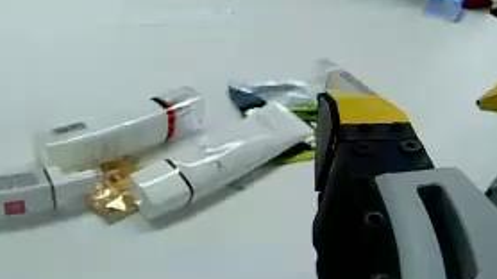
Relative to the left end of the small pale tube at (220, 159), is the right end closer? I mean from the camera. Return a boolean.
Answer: False
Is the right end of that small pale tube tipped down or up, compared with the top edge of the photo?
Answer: Up.
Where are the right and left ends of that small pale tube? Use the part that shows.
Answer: (299, 110) and (135, 199)
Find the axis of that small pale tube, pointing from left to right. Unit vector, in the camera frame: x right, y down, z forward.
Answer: (0.62, -0.35, 0.70)
